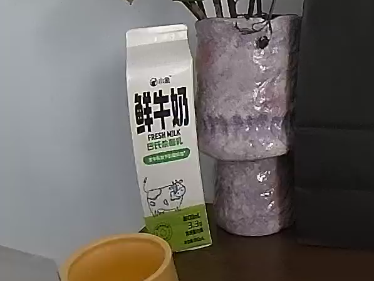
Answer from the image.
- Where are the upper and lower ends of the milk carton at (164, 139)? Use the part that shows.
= (160, 25) and (180, 251)
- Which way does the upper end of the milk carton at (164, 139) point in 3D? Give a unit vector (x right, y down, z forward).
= x=-0.10, y=-0.97, z=-0.20
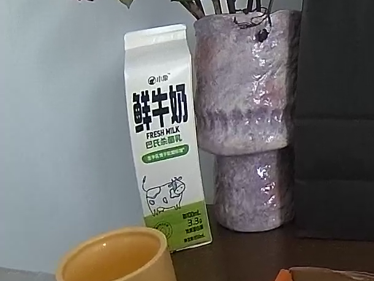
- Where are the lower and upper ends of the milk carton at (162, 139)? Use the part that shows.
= (182, 251) and (154, 26)
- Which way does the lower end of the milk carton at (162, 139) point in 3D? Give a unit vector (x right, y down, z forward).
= x=0.16, y=0.98, z=0.15
